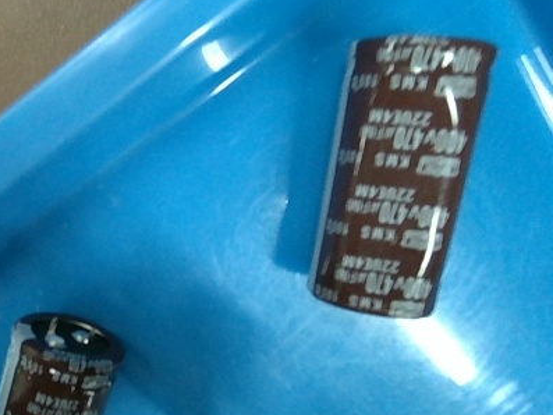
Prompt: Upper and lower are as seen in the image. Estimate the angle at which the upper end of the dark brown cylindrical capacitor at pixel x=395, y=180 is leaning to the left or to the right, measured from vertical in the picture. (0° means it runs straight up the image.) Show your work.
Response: Ends: upper x=429, y=36; lower x=364, y=311
Result: 13° right

